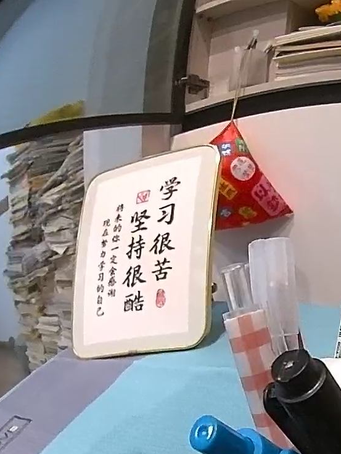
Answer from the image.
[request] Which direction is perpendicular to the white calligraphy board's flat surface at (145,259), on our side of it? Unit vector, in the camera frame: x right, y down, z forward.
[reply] [-0.44, -0.32, -0.84]
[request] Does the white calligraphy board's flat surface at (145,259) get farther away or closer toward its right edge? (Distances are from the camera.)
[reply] closer
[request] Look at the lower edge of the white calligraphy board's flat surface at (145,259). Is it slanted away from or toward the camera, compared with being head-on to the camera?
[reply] toward
